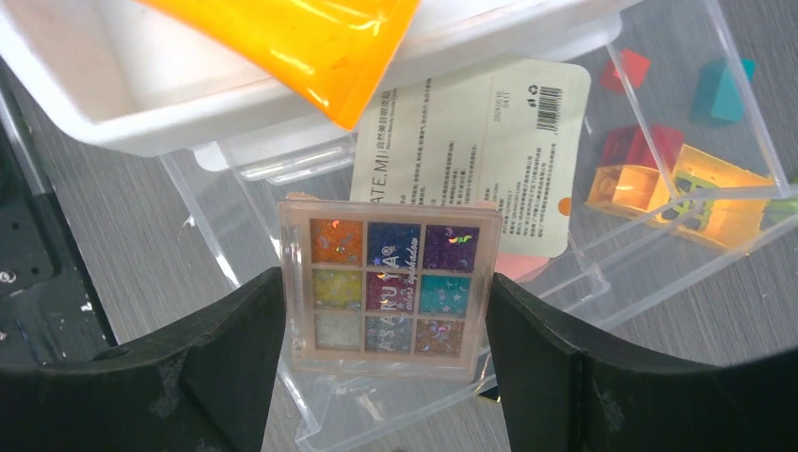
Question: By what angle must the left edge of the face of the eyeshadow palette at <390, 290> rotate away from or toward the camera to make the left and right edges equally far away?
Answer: turn it toward the camera by 2°

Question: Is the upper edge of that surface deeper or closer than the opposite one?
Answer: closer

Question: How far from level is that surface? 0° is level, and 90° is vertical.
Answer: 22°

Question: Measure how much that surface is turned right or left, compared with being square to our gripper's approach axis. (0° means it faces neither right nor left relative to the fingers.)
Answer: left by 1°

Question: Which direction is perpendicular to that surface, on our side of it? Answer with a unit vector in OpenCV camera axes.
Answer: x=-0.01, y=0.42, z=-0.91

